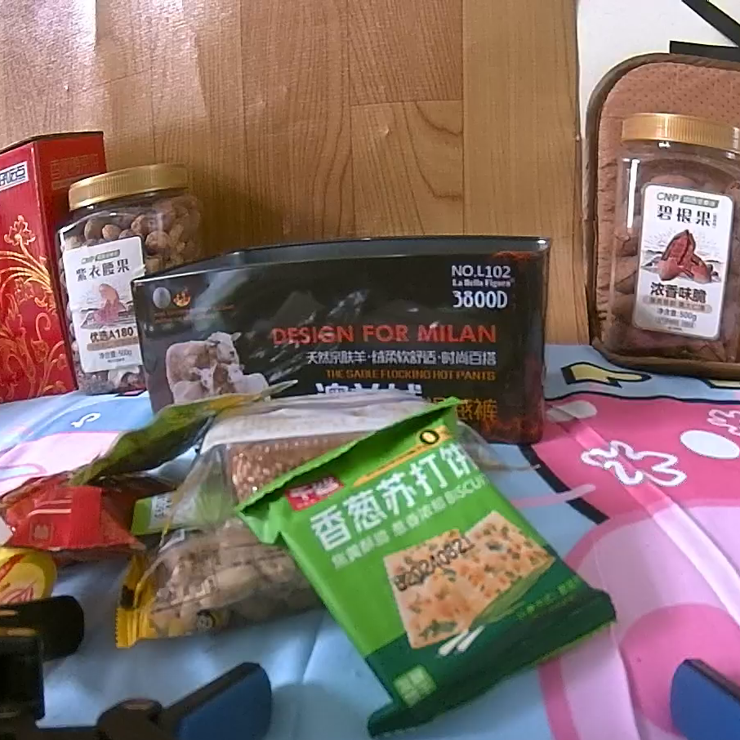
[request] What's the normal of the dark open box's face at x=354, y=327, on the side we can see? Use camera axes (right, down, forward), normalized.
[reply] x=-0.28, y=0.26, z=-0.92
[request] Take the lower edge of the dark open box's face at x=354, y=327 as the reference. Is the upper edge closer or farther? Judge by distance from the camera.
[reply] Closer
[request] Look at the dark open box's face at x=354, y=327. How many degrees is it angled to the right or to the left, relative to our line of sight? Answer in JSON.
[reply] {"direction": "left", "degrees": 18}
